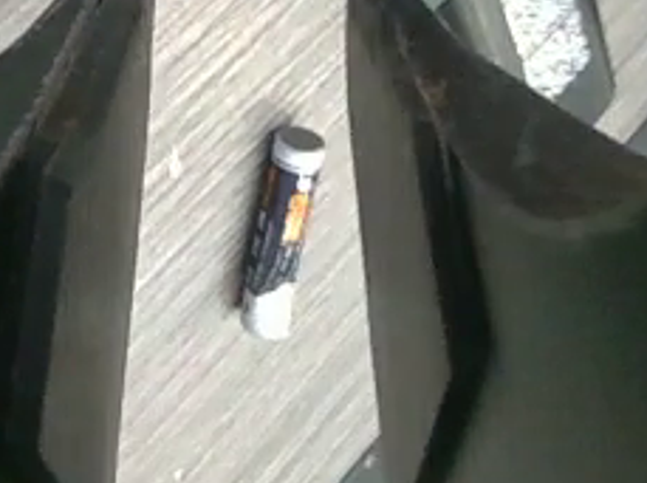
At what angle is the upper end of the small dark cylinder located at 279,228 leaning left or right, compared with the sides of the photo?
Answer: Right by 13 deg
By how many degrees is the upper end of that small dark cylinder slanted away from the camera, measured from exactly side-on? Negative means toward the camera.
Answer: -30
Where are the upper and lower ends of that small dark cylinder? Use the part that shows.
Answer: 302,126 and 254,337
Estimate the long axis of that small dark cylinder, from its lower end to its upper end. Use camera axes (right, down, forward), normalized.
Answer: (0.22, -0.84, -0.49)
